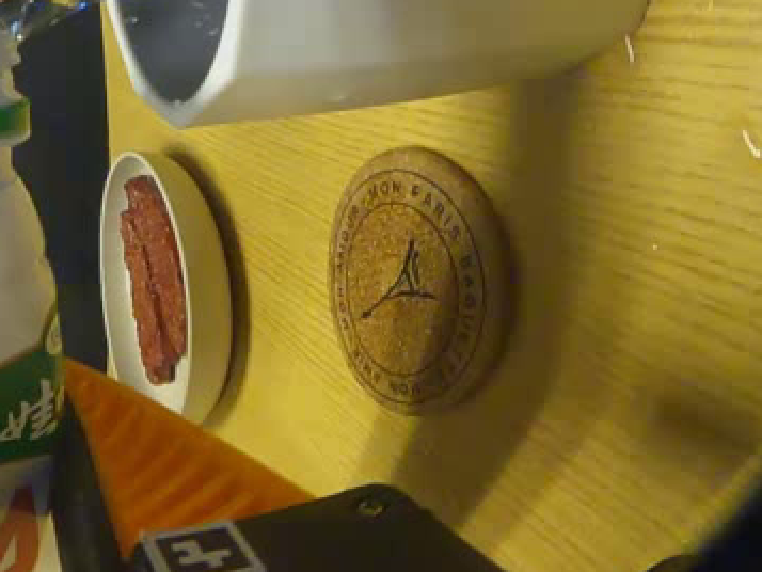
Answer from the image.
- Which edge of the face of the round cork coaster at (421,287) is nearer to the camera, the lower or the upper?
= the upper edge
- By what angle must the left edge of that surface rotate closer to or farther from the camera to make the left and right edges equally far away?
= turn it closer to the camera by 50°
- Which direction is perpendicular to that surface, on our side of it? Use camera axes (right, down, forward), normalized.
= (-0.79, 0.17, -0.59)
